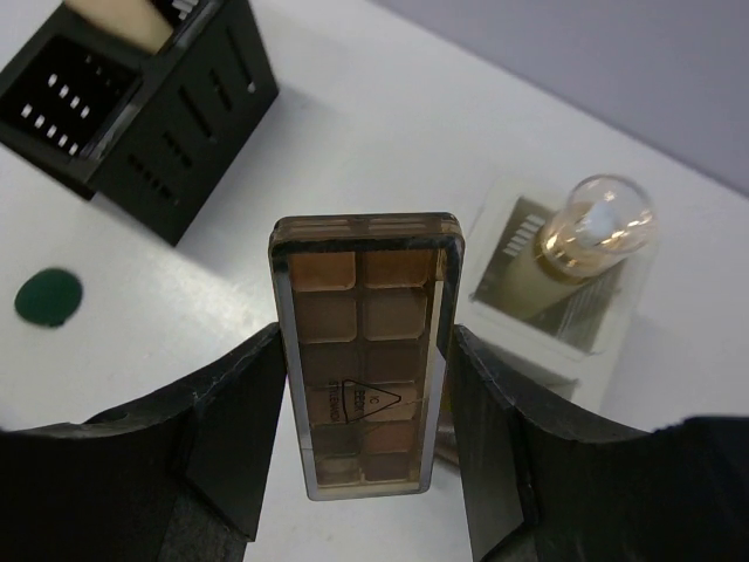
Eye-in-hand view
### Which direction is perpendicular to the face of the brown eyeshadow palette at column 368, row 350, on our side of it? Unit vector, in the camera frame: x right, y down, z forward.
[-0.01, 0.59, -0.81]

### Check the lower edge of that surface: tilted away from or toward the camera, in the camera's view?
away

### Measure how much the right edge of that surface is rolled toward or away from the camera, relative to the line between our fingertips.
away by 1 degree

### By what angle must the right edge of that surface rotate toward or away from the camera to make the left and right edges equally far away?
turn it away from the camera by 1 degree

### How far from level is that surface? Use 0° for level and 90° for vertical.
52 degrees

